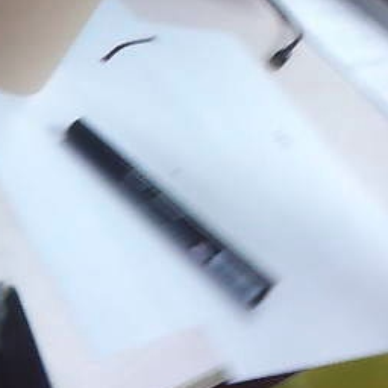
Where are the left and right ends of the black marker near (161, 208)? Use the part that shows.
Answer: (70, 126) and (261, 299)
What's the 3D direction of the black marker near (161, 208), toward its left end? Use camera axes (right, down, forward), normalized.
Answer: x=-0.75, y=-0.65, z=0.10
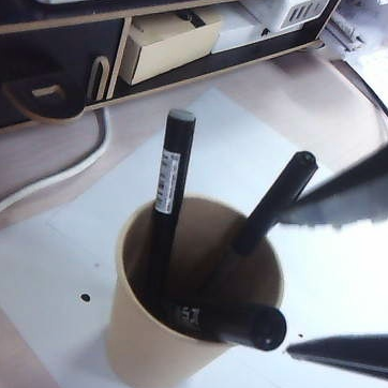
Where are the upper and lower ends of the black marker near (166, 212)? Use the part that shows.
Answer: (183, 110) and (149, 313)
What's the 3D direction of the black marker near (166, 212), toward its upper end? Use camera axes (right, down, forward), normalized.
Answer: x=0.18, y=-0.89, z=-0.42
